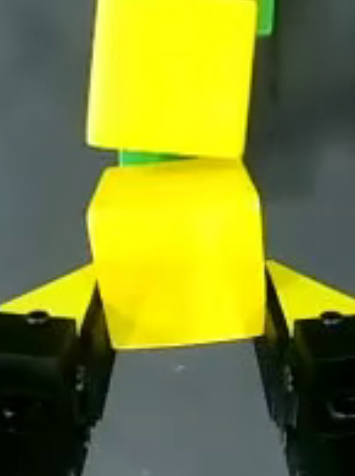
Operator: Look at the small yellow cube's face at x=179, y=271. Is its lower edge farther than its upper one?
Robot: Yes.
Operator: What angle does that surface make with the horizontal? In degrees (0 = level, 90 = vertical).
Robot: 4 deg.
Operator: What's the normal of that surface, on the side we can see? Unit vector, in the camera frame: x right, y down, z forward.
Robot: [0.01, 0.40, -0.92]
